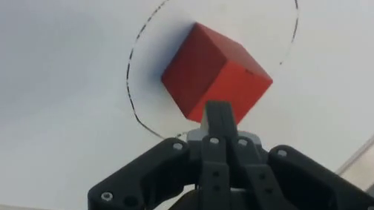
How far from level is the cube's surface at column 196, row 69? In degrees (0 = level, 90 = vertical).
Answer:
87°
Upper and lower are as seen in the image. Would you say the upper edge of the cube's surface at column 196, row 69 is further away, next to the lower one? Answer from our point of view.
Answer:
yes
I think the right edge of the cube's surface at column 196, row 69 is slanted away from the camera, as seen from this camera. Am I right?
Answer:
no
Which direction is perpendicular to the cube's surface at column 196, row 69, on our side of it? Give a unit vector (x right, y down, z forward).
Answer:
x=-0.79, y=-0.20, z=-0.58
